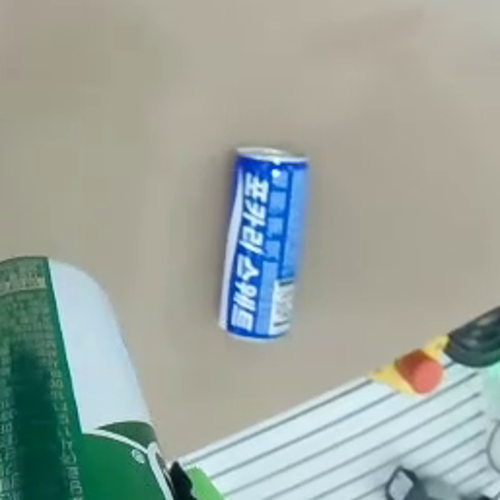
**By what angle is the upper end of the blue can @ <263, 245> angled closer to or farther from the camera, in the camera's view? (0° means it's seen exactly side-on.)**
14° closer.

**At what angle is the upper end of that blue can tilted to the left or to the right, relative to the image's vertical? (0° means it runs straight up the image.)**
6° right.

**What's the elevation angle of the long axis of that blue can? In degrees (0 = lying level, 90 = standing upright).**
0°.

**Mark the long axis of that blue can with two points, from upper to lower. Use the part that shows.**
<272, 149> and <251, 340>

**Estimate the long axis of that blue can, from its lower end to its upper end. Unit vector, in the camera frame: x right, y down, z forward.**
[0.11, -0.96, -0.25]

